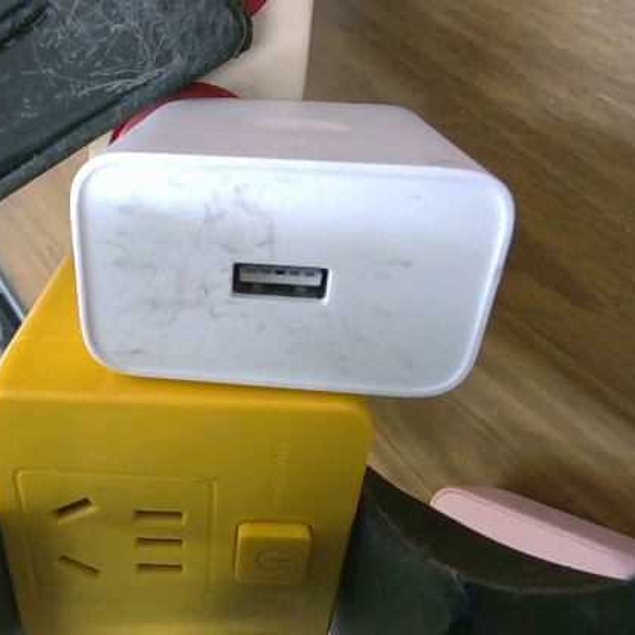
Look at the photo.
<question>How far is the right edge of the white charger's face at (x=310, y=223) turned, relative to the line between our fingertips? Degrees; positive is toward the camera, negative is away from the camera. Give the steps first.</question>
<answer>Normal (right, down, forward): (0.09, 0.38, -0.92)
Line between the fingertips: (0.99, -0.01, 0.17)
Result: 4</answer>
